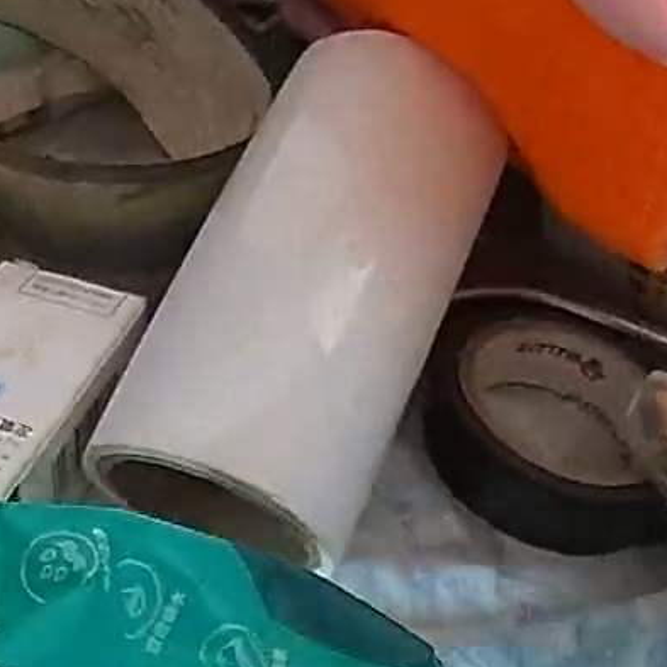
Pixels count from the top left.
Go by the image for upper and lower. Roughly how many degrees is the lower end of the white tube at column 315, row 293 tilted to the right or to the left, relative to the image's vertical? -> To the left by 24 degrees
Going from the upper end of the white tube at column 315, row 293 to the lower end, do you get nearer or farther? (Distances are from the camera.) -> Nearer
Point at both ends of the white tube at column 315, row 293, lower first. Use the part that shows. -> column 206, row 542 and column 424, row 48
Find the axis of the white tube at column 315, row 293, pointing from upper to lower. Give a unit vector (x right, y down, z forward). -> (-0.33, 0.79, -0.52)
